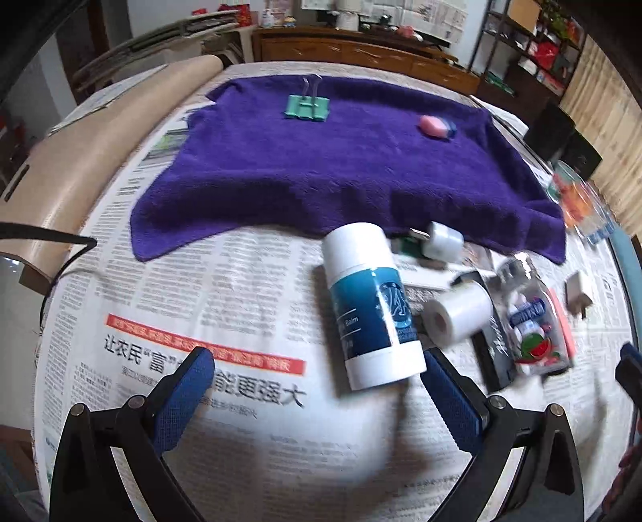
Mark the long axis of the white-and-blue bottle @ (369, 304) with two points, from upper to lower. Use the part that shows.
(349, 224) and (385, 384)
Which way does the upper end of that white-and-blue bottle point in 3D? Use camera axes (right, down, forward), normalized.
x=-0.17, y=-0.91, z=0.39
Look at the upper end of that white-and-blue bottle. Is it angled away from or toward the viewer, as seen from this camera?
away from the viewer
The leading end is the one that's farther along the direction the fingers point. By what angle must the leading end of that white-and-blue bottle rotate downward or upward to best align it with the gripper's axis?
turn it 56° downward
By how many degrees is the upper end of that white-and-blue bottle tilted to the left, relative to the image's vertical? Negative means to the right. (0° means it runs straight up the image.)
13
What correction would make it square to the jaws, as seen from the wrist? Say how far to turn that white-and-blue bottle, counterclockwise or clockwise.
turn it 12° clockwise
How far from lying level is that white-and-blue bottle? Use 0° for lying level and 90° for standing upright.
6°
